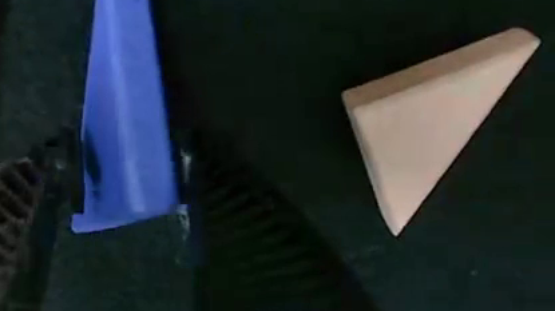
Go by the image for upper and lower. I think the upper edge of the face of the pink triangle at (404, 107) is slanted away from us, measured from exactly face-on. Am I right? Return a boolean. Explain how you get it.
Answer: Normal (right, down, forward): x=0.10, y=0.56, z=-0.82
Result: False
